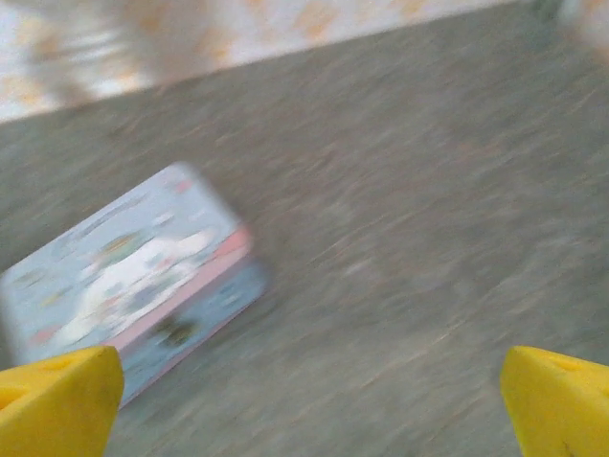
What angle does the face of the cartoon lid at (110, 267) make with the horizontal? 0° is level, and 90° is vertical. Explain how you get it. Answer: Normal (right, down, forward): x=-0.15, y=-0.53, z=-0.83
Up: x=-0.15, y=-0.54, z=-0.83
Result: 1 degree.
